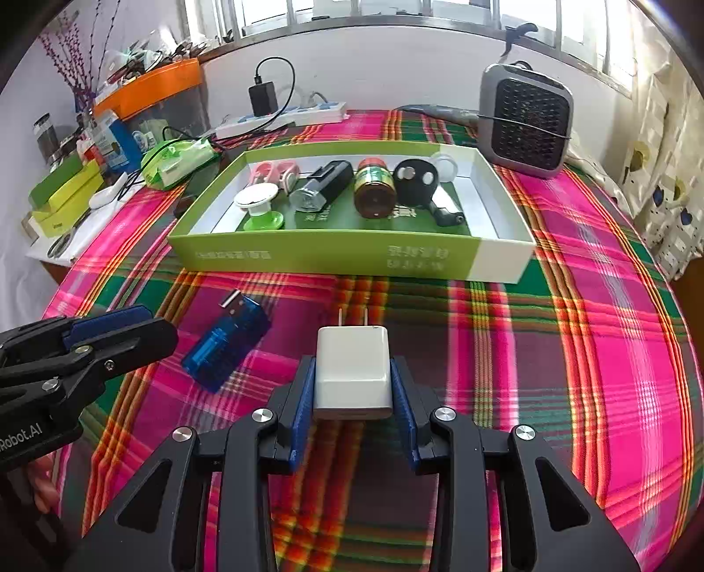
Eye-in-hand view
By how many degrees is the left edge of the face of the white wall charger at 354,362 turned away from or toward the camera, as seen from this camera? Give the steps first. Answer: Normal (right, down, forward): [-0.02, -0.69, -0.73]
Result: away by 1 degree
